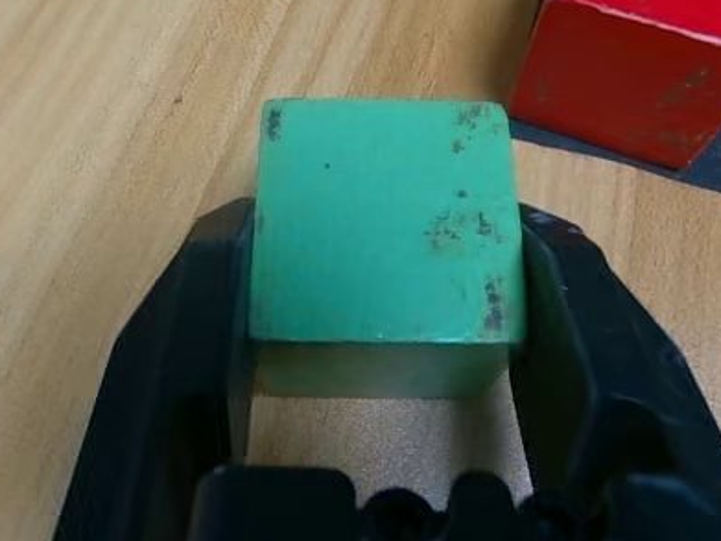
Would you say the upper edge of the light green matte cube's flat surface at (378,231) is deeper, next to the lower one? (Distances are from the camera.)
Yep.
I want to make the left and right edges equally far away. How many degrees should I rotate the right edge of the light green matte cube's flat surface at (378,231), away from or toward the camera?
Turn it toward the camera by 3°.
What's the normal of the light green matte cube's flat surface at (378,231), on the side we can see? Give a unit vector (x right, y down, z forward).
[0.03, -0.31, -0.95]
